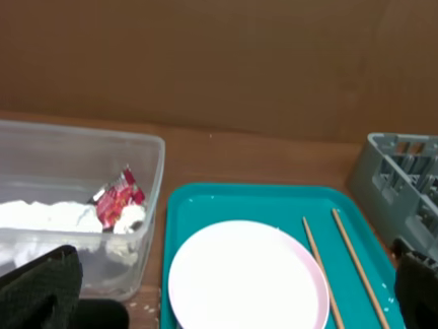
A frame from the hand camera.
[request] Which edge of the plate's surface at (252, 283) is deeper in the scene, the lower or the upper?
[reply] Upper
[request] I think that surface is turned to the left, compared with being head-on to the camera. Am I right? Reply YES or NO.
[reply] NO
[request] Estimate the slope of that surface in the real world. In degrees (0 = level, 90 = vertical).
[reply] 2°
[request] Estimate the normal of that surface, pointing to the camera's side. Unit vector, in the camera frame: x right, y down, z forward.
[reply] [0.12, -0.79, -0.60]
